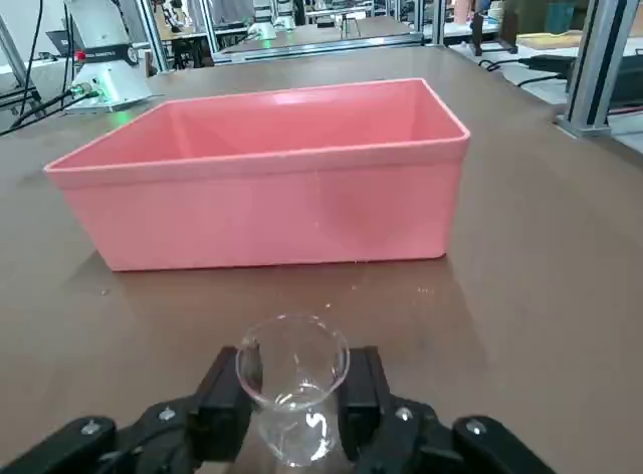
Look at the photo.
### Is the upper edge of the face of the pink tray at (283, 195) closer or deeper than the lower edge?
closer

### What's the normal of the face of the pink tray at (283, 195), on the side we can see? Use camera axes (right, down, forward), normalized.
(-0.06, 0.60, -0.80)

